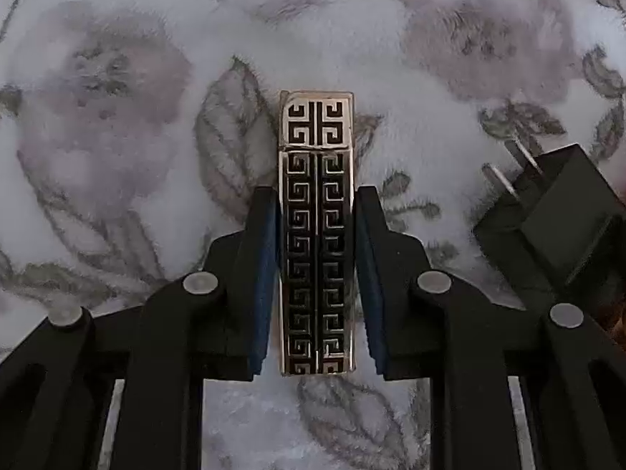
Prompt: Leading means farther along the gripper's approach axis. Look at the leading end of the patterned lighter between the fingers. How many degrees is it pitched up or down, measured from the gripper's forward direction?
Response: 63° up

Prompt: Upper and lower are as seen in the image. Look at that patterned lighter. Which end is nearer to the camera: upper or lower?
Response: The upper end

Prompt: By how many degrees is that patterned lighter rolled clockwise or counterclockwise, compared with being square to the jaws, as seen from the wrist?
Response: 1° clockwise

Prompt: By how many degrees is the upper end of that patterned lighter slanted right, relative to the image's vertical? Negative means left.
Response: 1

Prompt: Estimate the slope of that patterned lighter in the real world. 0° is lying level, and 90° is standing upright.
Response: 2°

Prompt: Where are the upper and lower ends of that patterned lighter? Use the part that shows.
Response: 320,91 and 316,374

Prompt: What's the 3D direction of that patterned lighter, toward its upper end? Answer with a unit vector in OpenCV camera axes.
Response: [0.02, -0.99, -0.13]

